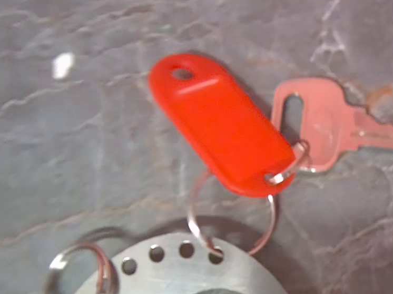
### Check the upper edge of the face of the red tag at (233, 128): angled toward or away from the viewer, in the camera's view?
away

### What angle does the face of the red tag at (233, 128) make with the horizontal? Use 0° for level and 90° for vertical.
12°

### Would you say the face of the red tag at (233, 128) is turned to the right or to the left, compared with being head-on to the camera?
left

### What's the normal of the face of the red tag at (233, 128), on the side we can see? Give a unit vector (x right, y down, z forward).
(-0.23, -0.50, -0.83)

